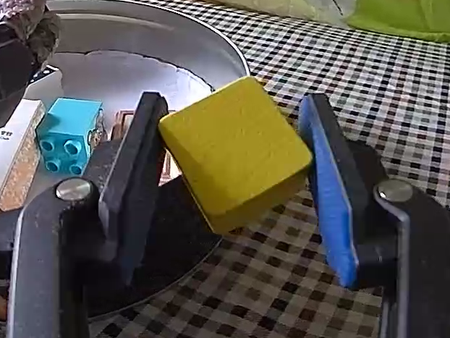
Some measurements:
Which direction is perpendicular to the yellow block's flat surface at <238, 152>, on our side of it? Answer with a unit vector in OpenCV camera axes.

(-0.07, -0.26, -0.96)

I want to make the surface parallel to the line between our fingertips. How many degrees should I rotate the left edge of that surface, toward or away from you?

Turn it 3° toward me.

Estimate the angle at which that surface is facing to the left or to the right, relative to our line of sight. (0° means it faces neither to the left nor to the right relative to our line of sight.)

2° left.

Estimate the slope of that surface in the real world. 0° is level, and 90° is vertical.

35°.

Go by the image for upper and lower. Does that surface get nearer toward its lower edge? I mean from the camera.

Yes.

